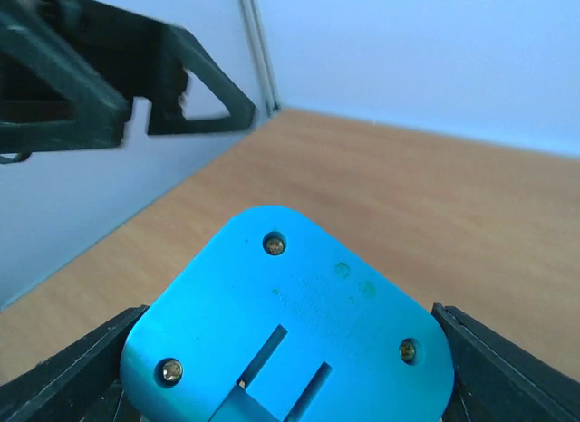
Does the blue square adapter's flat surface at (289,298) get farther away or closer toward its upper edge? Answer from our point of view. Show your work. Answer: Normal (right, down, forward): (0.07, -0.42, -0.91)
Result: farther away
